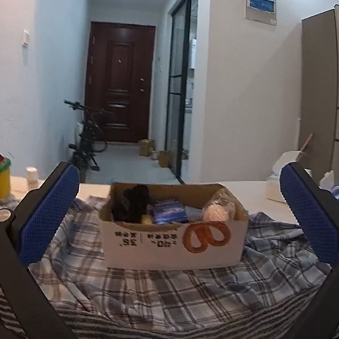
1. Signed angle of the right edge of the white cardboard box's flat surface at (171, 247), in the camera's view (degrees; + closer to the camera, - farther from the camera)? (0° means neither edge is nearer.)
-4
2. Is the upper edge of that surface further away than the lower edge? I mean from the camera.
No
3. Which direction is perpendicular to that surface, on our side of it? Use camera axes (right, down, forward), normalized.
x=0.05, y=0.32, z=-0.95
